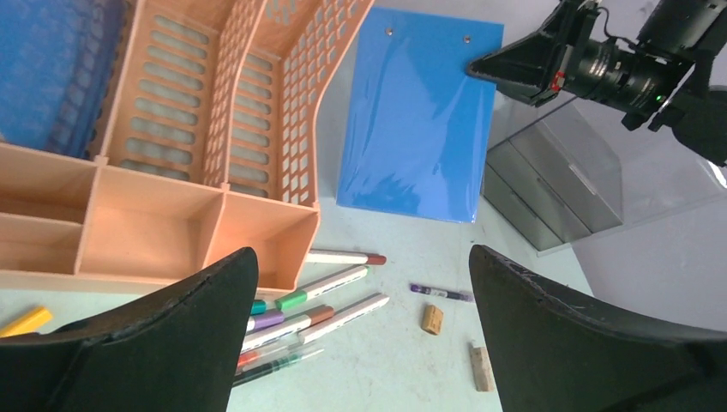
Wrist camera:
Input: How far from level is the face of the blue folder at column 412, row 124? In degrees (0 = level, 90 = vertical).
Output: 45 degrees.
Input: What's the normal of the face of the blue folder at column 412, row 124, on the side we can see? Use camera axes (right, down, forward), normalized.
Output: (-0.04, -0.04, -1.00)
